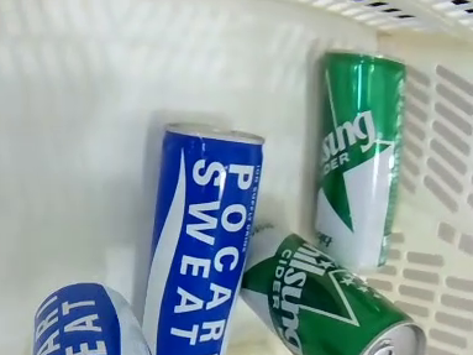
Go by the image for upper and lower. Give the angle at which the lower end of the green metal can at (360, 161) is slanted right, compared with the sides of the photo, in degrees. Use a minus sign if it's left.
-2

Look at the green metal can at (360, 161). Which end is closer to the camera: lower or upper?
the upper end

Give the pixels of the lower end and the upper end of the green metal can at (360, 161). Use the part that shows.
(351, 269) and (358, 53)

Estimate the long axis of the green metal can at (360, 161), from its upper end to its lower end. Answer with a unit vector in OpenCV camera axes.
(0.00, 0.98, 0.18)

